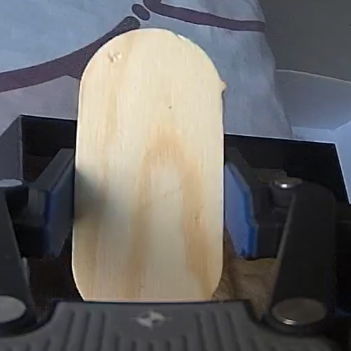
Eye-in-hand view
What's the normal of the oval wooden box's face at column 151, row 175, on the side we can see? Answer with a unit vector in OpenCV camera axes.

x=0.04, y=-0.07, z=-1.00

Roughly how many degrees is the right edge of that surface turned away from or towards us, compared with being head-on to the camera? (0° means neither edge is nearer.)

0 degrees

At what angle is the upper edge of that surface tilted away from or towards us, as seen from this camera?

4 degrees away from us

